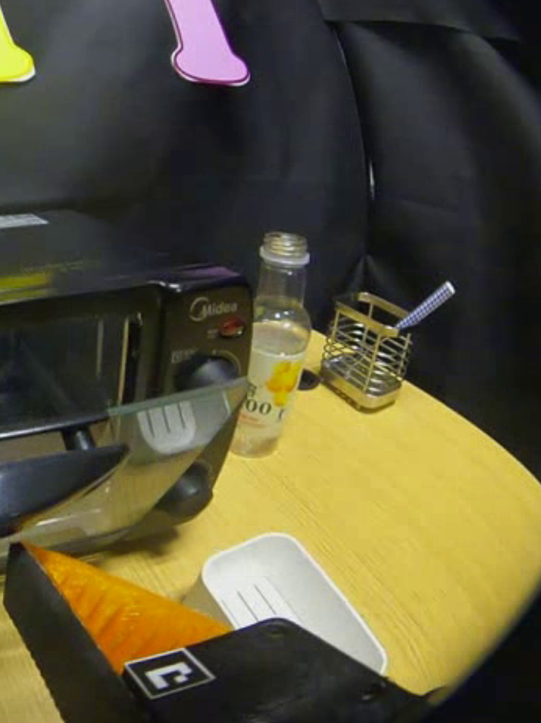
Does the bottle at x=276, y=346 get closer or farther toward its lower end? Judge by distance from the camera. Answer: farther
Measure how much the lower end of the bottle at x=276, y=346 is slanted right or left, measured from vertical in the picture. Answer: left by 8 deg
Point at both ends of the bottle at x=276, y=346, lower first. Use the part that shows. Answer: x=253, y=458 and x=283, y=232
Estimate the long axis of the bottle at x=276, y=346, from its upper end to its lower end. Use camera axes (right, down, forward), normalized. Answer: [-0.15, 0.96, 0.24]
